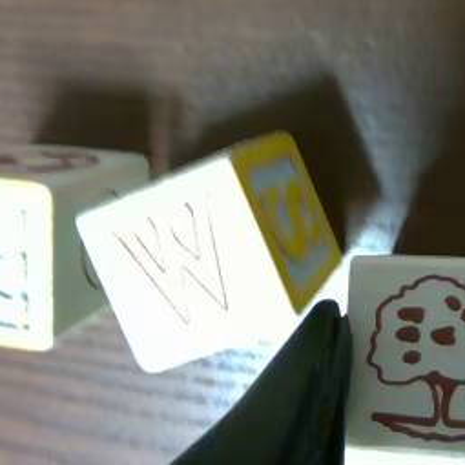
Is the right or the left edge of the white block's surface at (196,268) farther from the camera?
left
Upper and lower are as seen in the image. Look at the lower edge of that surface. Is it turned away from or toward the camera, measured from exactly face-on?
away
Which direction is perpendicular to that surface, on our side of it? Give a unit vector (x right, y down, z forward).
(-0.38, 0.26, -0.88)
